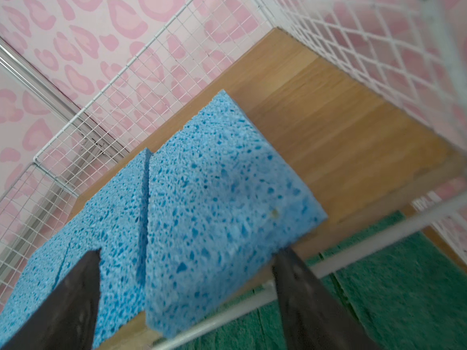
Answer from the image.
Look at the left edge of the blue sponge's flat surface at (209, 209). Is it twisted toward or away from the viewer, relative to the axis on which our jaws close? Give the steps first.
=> Normal (right, down, forward): x=-0.57, y=-0.54, z=-0.62
Line between the fingertips: x=0.98, y=-0.02, z=0.18
Result: Away from the viewer.
